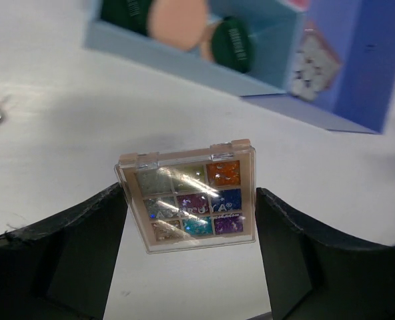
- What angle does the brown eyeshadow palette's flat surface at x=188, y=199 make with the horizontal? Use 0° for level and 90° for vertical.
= 31°
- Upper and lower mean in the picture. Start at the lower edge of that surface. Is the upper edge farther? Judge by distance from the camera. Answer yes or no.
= No
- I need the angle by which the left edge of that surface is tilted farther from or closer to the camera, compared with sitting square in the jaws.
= Closer by 4°
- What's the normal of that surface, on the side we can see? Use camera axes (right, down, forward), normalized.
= [0.04, 0.51, -0.86]
